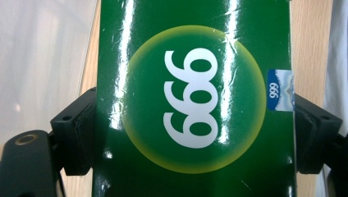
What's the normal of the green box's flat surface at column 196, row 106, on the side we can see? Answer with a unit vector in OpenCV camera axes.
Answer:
x=-0.05, y=-0.03, z=-1.00
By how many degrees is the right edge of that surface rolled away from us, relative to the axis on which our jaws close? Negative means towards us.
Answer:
-3
